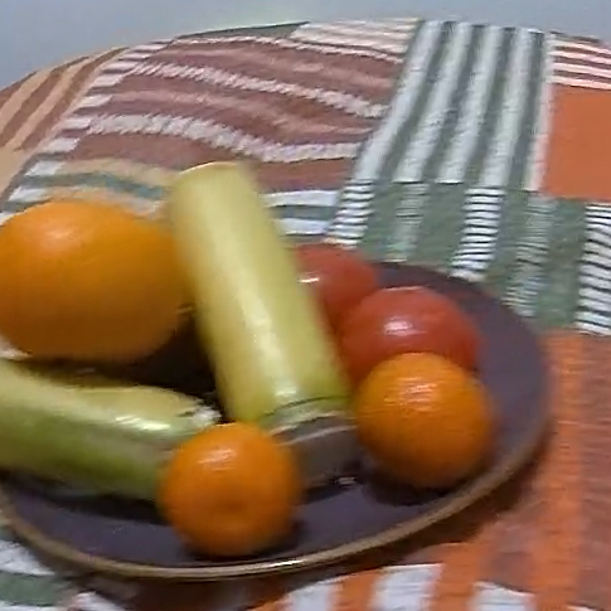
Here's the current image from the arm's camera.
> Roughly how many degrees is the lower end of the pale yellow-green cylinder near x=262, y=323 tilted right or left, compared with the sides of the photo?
21° right
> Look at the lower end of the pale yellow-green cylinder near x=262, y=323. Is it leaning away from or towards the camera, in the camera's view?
towards the camera
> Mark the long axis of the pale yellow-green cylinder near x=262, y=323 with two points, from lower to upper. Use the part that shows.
x=321, y=483 and x=198, y=166
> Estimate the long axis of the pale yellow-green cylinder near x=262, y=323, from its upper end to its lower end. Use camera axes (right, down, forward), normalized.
x=0.32, y=0.79, z=-0.52
